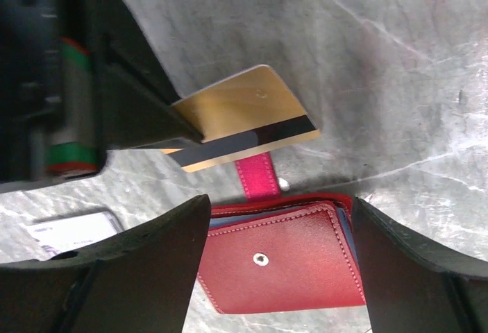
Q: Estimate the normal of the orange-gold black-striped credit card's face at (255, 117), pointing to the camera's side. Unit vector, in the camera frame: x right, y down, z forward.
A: [-0.11, 0.80, -0.59]
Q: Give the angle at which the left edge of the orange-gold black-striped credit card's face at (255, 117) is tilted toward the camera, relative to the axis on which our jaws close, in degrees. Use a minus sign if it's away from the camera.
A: 0
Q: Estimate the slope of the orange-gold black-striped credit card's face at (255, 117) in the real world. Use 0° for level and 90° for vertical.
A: 28°
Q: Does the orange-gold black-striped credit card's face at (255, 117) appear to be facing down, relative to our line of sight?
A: Yes
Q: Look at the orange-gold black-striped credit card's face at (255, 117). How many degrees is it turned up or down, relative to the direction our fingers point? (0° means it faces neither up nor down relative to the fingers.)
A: Down by 3°
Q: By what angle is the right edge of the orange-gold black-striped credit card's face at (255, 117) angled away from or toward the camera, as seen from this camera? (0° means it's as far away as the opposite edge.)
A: Toward the camera by 8°
